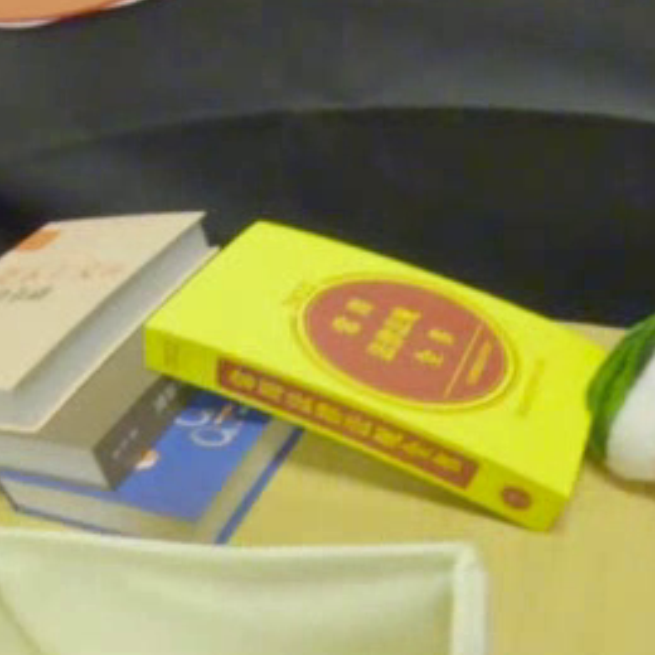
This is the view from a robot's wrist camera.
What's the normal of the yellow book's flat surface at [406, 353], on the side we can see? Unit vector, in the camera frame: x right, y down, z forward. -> (0.17, -0.76, -0.62)
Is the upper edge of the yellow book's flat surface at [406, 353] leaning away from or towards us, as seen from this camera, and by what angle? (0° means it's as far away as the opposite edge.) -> 49° away.
